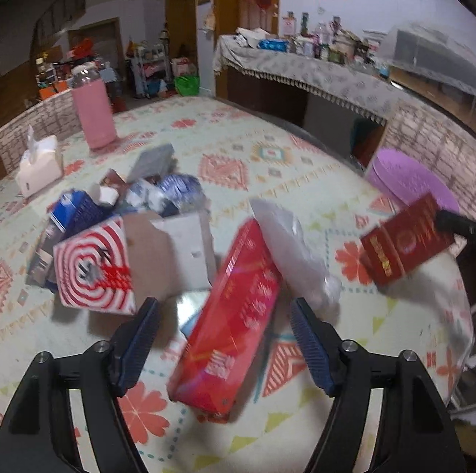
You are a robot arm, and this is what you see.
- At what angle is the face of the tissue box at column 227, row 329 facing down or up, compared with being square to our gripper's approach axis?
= up by 39°
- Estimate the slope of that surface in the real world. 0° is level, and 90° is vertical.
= 24°
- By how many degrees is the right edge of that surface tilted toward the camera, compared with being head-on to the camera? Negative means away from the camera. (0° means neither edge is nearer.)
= -18
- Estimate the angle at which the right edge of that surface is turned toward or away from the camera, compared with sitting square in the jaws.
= away by 17°
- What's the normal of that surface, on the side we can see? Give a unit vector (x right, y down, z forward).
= [0.35, -0.40, -0.85]
